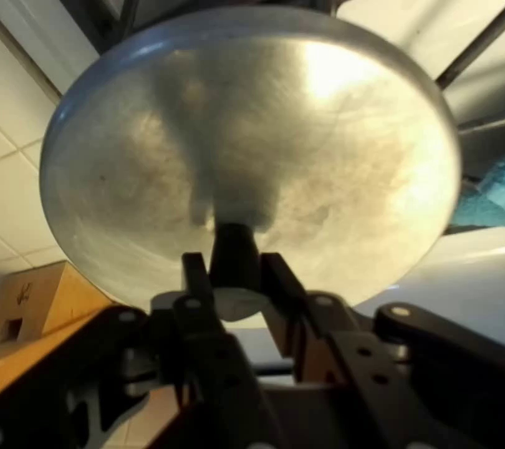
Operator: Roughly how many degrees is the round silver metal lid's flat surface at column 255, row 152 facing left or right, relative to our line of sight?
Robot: 4 degrees right
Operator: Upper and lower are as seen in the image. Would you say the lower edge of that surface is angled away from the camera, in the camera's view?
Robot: yes
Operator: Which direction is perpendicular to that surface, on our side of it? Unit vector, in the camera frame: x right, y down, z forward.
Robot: (0.05, 0.70, -0.71)
